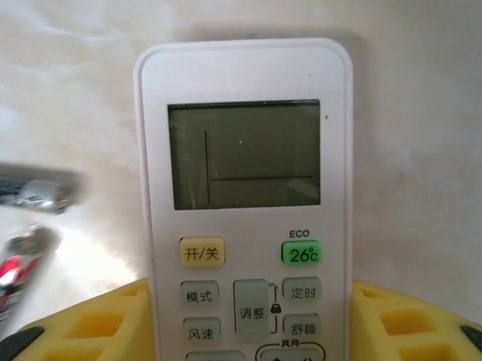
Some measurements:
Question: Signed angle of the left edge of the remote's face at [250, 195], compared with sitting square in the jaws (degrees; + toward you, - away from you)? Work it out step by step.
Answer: Normal (right, down, forward): [-0.01, 0.09, -1.00]
Line between the fingertips: [1.00, 0.00, 0.00]
Result: -1

